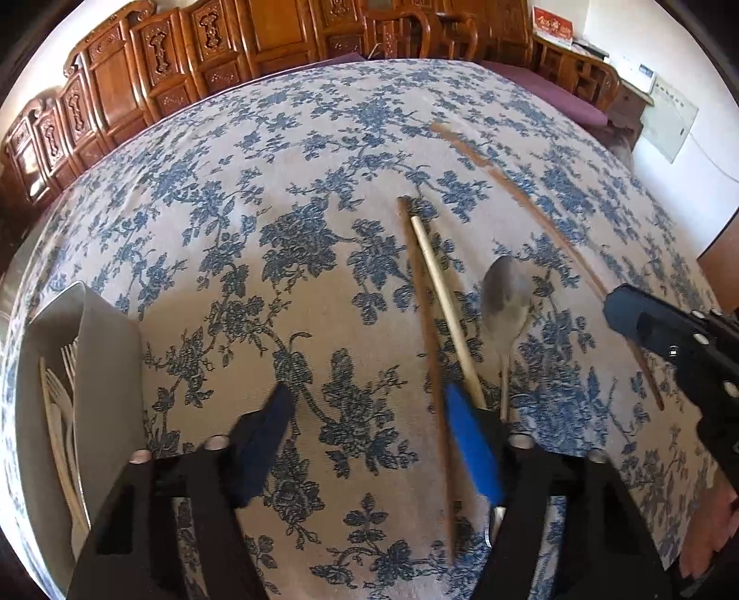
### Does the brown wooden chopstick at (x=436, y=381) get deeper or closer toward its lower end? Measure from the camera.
closer

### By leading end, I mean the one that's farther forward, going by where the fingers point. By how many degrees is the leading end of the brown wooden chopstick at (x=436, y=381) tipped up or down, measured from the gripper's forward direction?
up by 48°

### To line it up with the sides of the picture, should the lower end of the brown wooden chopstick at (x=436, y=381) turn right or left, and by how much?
turn it left by 8°

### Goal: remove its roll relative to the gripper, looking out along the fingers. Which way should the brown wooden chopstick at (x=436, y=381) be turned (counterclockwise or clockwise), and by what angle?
turn it clockwise by 5°

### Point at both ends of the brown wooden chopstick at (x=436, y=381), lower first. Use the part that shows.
(x=451, y=564) and (x=402, y=196)

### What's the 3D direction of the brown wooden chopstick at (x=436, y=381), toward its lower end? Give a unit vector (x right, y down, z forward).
(0.07, 0.87, -0.49)

